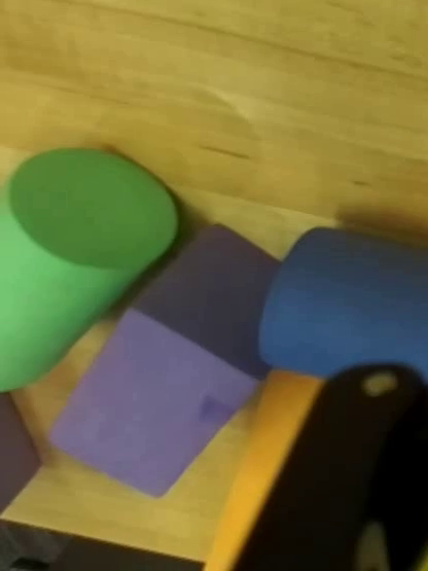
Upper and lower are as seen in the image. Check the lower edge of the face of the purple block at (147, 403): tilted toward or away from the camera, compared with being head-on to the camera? away
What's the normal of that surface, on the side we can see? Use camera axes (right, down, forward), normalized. x=-0.50, y=0.59, z=-0.63
